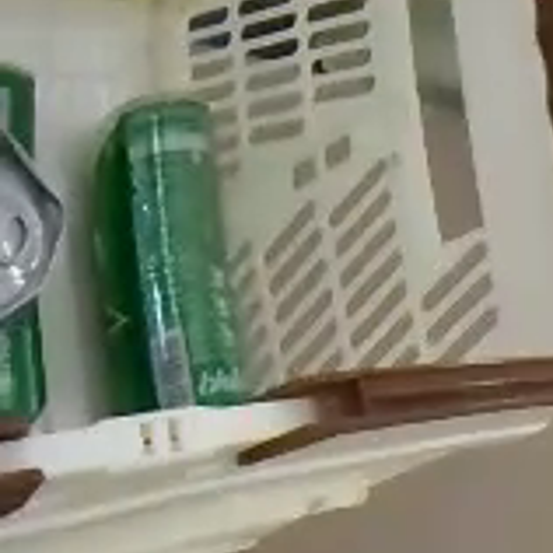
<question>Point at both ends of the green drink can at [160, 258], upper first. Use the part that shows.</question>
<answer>[154, 97] and [176, 419]</answer>
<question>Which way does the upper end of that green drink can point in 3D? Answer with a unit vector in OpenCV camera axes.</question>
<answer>x=-0.15, y=-0.95, z=0.28</answer>
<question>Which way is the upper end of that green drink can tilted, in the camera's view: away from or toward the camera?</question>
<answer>away</answer>
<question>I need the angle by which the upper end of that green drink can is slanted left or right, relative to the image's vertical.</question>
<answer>left by 4 deg</answer>
